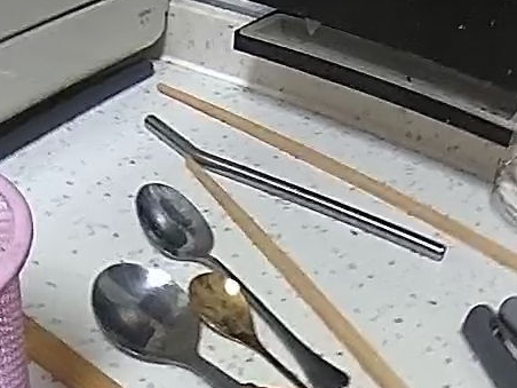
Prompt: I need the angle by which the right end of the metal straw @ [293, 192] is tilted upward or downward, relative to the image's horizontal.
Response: 22° down

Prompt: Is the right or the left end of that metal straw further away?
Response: left

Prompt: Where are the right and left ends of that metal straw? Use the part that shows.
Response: [444, 255] and [139, 134]

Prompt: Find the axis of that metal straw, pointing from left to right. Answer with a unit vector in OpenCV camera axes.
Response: x=0.87, y=0.34, z=-0.34

